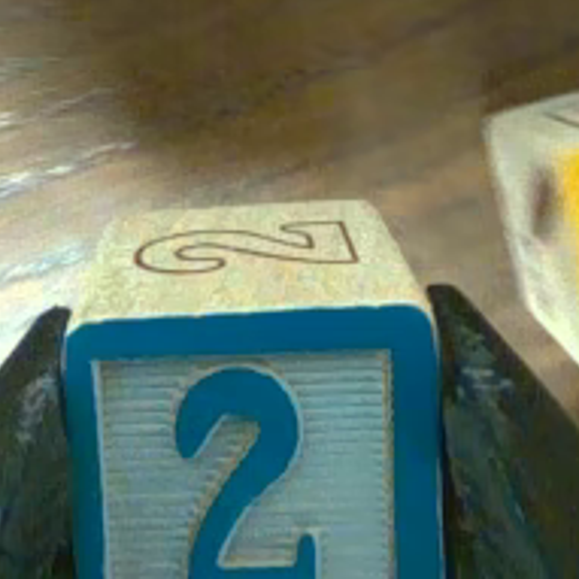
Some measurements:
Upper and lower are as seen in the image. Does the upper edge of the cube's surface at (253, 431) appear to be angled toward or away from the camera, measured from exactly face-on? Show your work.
Normal (right, down, forward): (0.08, 0.31, -0.95)
Result: Toward.

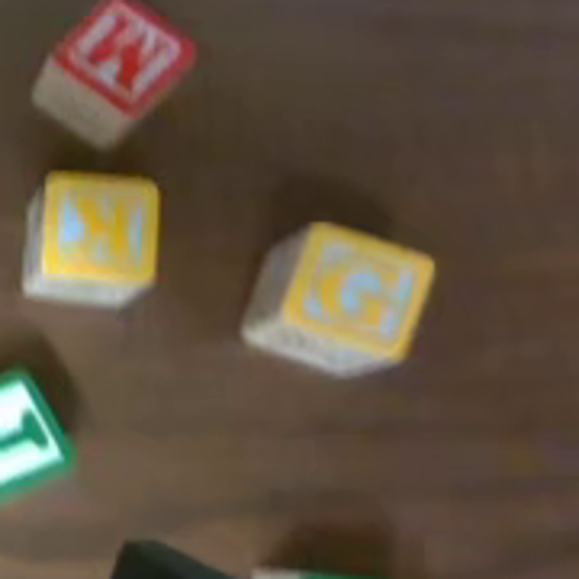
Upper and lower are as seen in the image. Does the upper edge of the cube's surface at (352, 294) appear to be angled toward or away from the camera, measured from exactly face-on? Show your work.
Normal (right, down, forward): (0.32, -0.19, -0.93)
Result: Away.

